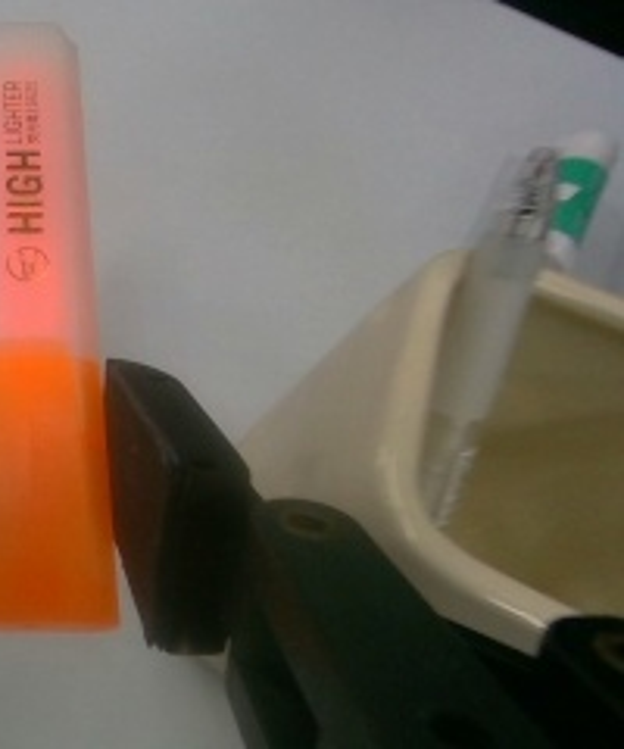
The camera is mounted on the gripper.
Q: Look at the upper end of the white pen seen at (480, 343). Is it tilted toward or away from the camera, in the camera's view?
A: Toward
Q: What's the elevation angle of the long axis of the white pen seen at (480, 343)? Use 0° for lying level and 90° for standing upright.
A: 54°
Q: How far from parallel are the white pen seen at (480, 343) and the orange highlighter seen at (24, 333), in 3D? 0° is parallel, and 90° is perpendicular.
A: 51°
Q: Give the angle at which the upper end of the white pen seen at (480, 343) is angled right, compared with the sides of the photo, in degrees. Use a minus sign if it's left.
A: 17
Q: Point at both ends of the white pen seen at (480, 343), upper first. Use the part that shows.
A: (540, 150) and (425, 518)
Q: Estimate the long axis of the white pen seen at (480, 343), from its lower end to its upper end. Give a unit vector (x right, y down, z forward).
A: [0.17, -0.91, -0.38]
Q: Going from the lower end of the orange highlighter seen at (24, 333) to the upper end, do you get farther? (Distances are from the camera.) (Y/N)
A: Y
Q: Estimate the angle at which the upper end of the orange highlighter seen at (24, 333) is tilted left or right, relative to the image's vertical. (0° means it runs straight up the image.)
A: Left by 2°
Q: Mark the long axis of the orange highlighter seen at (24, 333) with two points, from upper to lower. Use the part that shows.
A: (13, 23) and (34, 629)
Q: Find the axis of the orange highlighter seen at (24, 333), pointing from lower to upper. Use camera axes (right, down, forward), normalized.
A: [-0.19, -0.90, 0.40]
